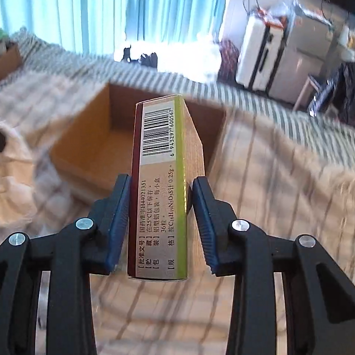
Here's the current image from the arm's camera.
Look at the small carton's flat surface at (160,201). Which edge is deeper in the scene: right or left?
The left edge.

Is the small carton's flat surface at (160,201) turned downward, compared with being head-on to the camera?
No.

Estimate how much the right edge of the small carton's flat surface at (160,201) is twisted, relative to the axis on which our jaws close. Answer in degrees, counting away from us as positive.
-17

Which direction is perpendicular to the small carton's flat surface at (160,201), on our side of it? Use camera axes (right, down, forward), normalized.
[-0.23, -0.39, -0.89]

